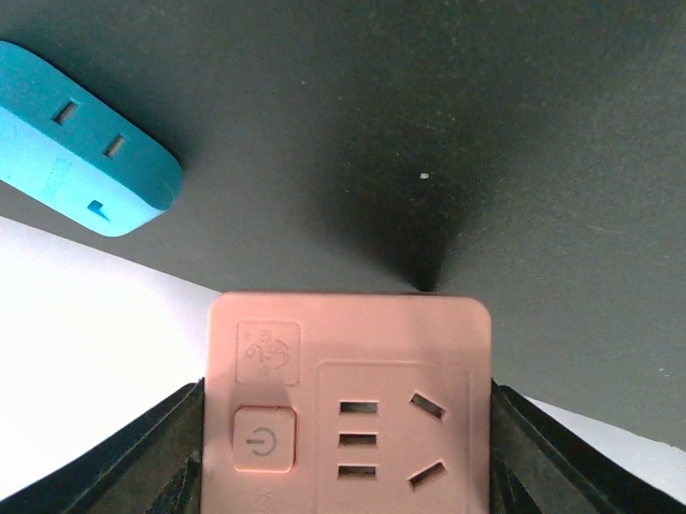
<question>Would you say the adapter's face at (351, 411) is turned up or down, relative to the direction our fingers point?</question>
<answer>Up</answer>
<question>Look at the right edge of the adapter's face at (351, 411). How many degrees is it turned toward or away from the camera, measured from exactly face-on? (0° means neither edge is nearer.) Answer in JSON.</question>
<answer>{"direction": "none", "degrees": 0}</answer>
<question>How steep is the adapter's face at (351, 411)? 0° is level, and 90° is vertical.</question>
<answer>75°</answer>
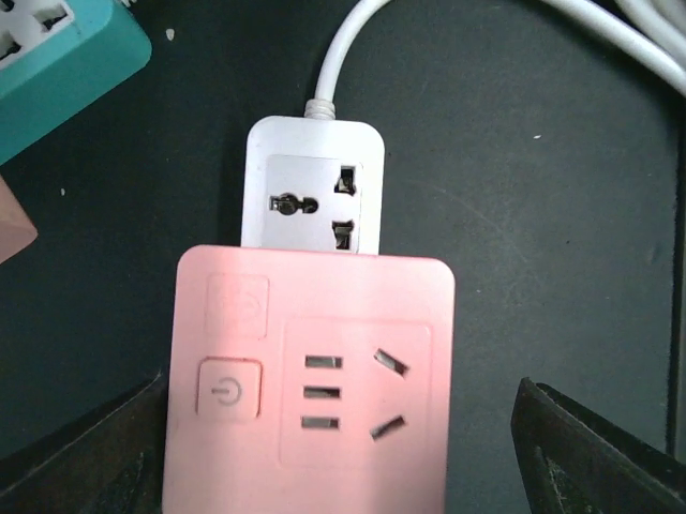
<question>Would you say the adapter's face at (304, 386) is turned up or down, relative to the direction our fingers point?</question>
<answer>Up</answer>
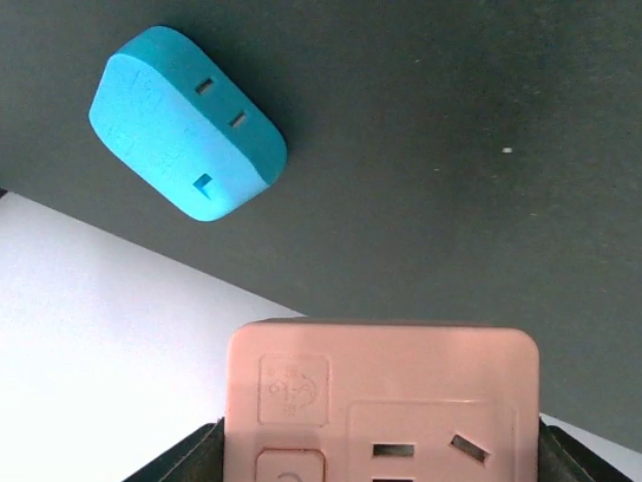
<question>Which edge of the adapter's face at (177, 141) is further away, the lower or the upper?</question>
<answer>Lower</answer>
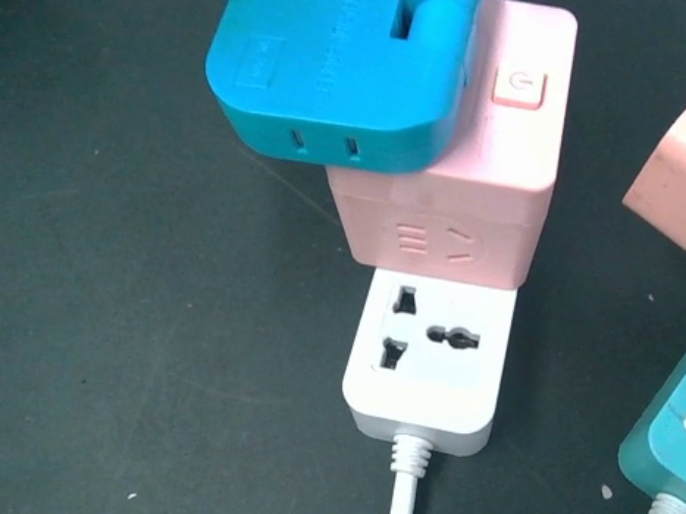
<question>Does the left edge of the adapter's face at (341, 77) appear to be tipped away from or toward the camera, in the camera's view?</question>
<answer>Away</answer>
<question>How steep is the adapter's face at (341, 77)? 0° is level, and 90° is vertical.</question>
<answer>4°</answer>
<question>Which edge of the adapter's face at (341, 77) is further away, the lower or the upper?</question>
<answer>Upper</answer>
